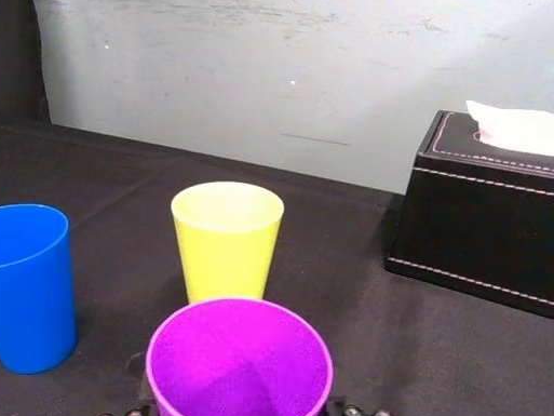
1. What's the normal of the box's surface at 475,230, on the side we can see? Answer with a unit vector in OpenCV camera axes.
(-0.39, 0.41, -0.82)
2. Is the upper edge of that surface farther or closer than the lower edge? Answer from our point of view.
closer
